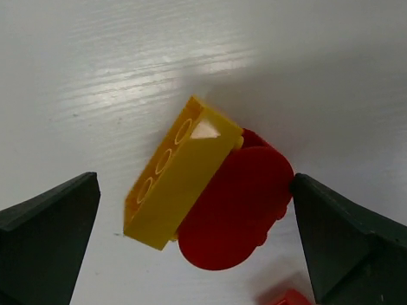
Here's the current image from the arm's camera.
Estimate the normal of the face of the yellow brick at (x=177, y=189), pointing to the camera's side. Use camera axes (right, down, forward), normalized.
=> x=-0.02, y=0.43, z=-0.90
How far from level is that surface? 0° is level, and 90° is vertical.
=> 11°.
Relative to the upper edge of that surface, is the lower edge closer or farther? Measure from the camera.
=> Farther.
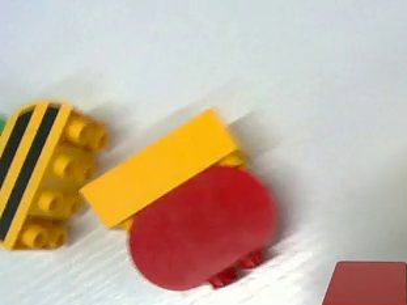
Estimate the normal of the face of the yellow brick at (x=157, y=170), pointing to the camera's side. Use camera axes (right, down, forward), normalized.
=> x=-0.25, y=-0.19, z=-0.95
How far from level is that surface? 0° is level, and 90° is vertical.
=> 1°.
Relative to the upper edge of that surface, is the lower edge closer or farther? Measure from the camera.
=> Closer.
